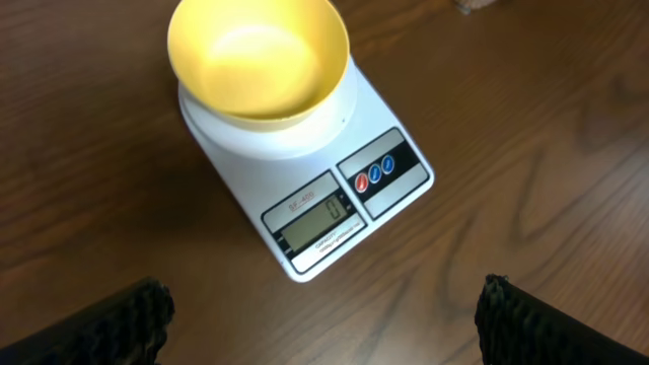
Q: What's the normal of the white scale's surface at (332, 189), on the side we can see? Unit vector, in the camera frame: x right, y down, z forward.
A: x=0.23, y=-0.19, z=-0.96
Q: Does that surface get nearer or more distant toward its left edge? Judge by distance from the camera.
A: nearer
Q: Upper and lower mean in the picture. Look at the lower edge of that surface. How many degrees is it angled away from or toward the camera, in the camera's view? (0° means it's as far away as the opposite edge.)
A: 10° toward
